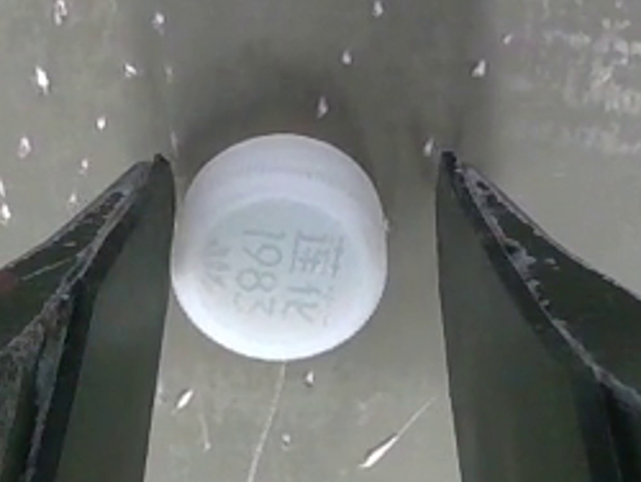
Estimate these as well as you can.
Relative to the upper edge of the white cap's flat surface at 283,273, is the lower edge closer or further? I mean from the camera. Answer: Further
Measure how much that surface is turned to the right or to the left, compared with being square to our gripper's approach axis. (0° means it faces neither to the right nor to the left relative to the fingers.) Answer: 1° to the right
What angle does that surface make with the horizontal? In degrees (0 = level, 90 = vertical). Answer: 8°
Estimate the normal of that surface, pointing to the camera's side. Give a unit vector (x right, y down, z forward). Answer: [0.01, 0.38, -0.92]
